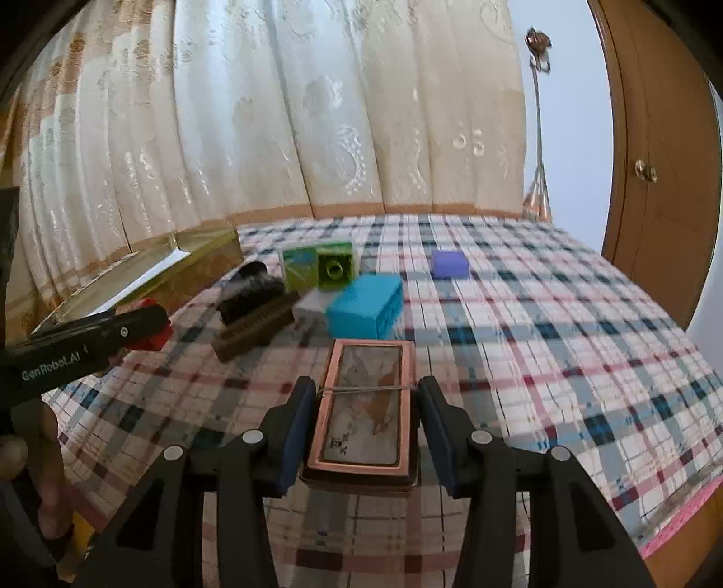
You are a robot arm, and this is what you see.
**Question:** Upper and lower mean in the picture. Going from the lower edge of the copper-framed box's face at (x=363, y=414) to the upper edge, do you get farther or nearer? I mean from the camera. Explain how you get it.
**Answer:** Normal (right, down, forward): x=-0.06, y=-0.84, z=-0.54
Result: Farther

